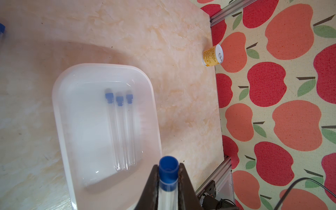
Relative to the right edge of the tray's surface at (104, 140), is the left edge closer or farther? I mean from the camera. closer
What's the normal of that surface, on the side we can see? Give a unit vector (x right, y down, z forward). [0.66, -0.04, -0.75]
